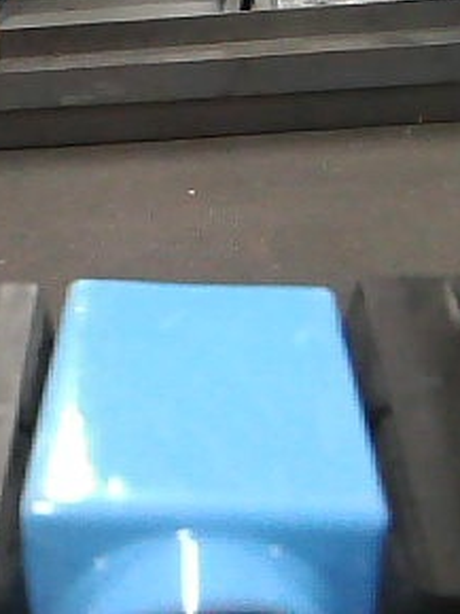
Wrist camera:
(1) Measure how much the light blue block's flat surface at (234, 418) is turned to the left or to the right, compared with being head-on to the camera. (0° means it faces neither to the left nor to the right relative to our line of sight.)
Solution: 8° right
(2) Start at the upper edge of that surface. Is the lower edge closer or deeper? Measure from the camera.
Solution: Closer
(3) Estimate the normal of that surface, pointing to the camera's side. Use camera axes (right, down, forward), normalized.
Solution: (0.08, -0.83, -0.55)
